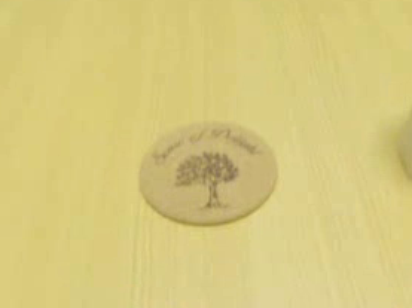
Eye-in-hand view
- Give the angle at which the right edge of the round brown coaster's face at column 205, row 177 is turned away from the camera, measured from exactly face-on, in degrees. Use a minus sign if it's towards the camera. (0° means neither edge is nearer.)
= -3
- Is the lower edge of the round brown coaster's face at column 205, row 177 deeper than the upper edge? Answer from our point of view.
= no
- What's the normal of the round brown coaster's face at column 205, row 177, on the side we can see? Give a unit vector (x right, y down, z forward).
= (-0.04, -0.66, -0.75)
